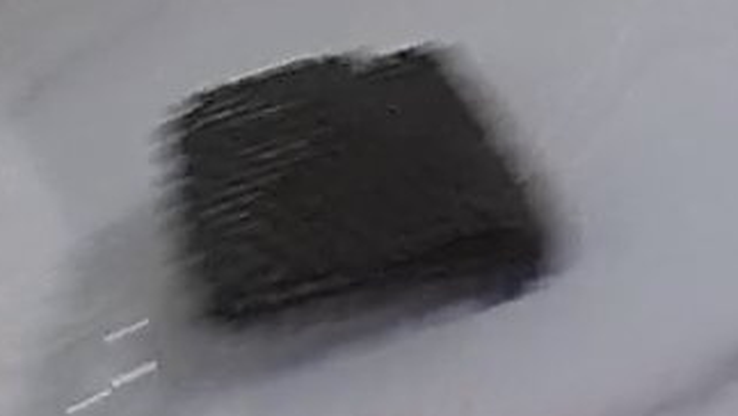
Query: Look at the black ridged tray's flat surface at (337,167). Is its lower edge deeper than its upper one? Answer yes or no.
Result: No
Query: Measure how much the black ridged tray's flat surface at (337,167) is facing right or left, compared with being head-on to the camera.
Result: Left by 5°
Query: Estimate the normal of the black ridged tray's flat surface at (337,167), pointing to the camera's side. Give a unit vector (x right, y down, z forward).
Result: [-0.03, -0.85, -0.53]
